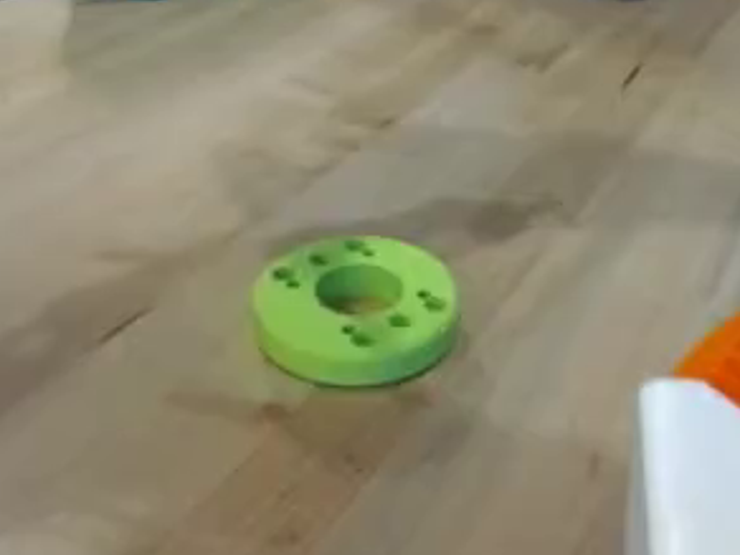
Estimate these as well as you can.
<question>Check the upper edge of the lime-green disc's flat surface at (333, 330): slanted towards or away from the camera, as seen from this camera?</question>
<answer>Away.</answer>
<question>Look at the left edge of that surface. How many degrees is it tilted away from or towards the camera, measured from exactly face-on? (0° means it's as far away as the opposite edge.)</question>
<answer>Away by 3°.</answer>
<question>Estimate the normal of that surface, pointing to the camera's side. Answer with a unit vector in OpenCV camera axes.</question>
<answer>[-0.01, -0.79, -0.62]</answer>
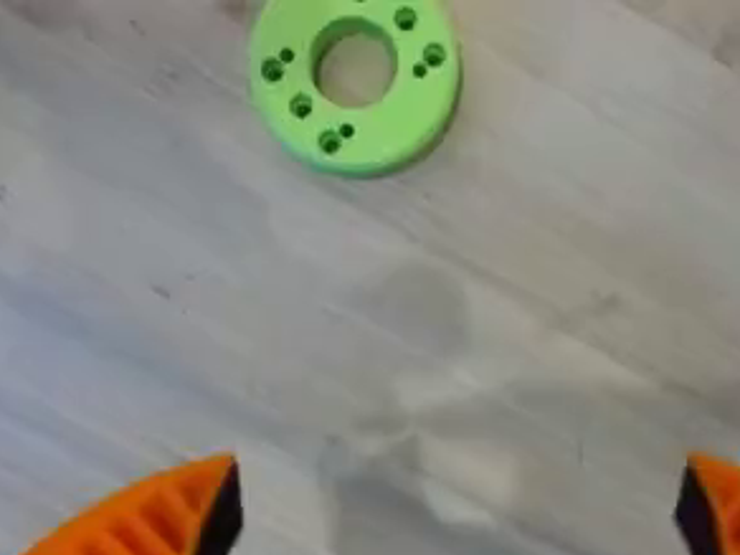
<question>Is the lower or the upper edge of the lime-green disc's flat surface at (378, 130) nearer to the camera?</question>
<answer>Lower.</answer>
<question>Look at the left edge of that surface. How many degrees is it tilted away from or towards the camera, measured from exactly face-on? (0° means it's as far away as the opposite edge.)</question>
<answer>Away by 4°.</answer>
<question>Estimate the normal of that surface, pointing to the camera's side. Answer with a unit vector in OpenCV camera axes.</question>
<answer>[-0.07, -0.09, -0.99]</answer>
